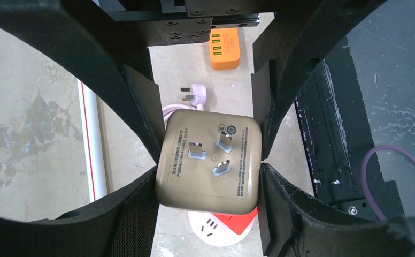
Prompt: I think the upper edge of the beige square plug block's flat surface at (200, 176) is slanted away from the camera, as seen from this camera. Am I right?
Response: yes

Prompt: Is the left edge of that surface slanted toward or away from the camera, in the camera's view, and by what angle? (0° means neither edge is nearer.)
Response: 2° away

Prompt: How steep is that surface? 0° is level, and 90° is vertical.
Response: 13°

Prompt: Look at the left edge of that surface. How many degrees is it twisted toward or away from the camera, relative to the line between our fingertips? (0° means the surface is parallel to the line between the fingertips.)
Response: 3° toward

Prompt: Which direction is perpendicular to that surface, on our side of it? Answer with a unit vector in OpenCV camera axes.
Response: [0.00, -0.34, -0.94]

